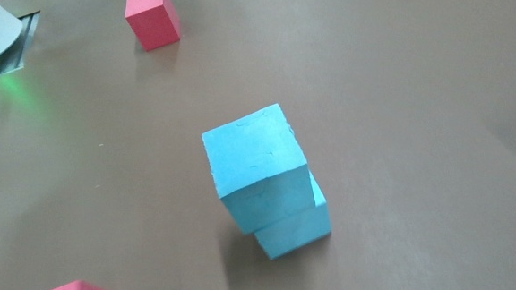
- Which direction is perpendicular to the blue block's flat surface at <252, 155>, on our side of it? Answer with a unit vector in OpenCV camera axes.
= x=-0.23, y=-0.59, z=-0.77
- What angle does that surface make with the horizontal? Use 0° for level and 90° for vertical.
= 1°
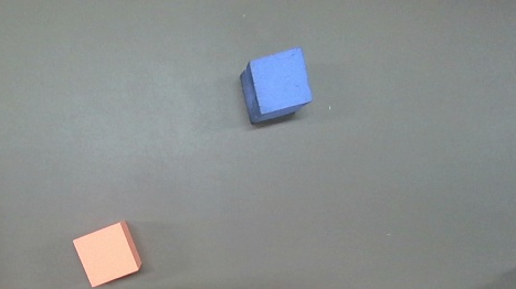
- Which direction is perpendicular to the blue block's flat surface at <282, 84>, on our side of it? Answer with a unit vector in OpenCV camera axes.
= x=0.14, y=-0.03, z=-0.99
